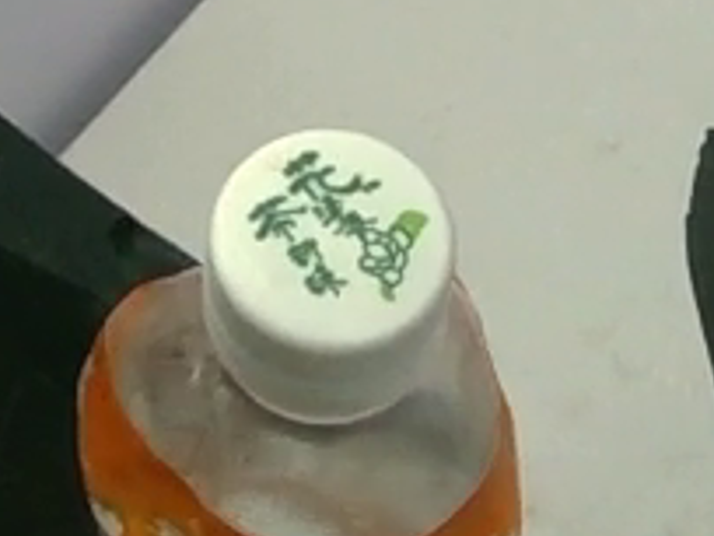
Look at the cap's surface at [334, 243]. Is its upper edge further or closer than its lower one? Further
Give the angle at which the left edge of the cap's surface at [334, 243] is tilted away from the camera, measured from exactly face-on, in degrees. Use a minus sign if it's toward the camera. 0
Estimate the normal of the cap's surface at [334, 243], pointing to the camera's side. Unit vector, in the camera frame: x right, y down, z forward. x=0.01, y=-0.39, z=-0.92
